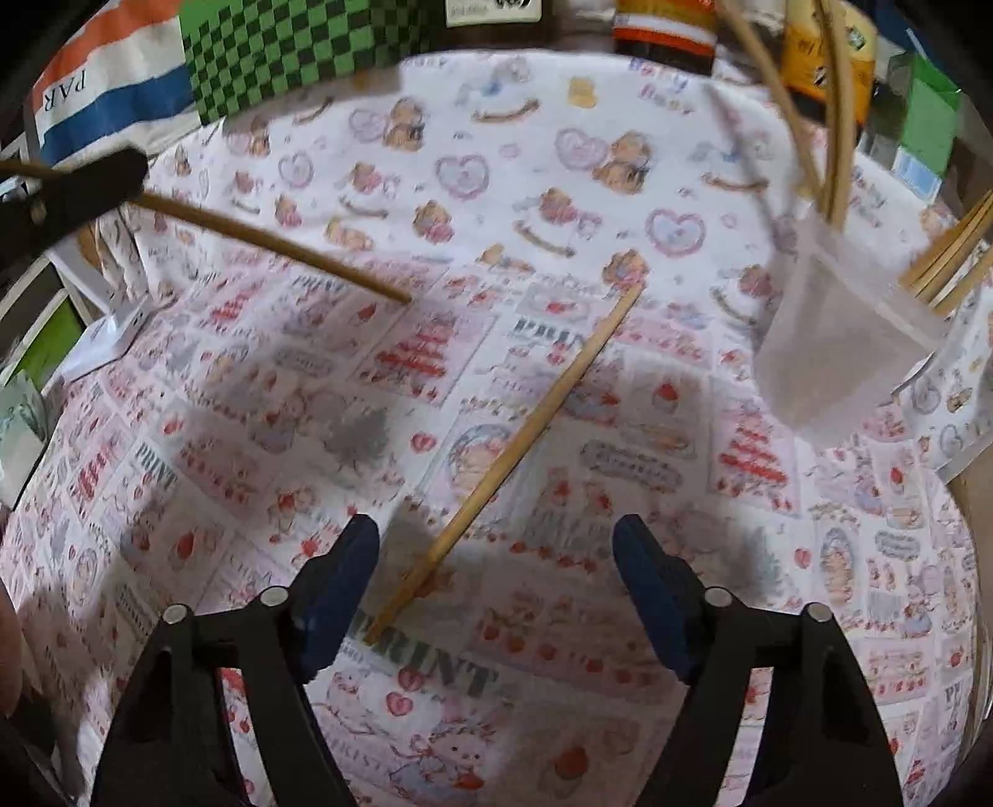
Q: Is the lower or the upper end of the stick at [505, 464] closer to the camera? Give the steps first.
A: Ends: upper [638, 281]; lower [365, 642]
Axis, lower to upper (right, down, forward): [0.55, -0.64, 0.53]
Result: the lower end
